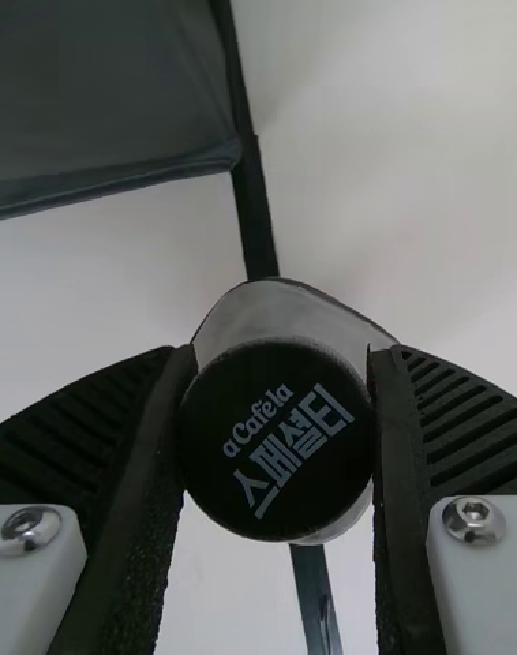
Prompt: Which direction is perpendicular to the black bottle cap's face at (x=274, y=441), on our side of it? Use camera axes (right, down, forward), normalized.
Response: (-0.15, 0.09, -0.98)

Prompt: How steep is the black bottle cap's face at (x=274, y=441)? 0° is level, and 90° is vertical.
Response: 11°

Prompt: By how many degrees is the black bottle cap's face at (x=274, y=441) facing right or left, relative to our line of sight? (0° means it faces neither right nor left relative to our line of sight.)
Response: left by 7°

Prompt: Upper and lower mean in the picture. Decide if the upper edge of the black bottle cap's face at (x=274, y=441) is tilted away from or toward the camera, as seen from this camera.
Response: toward the camera

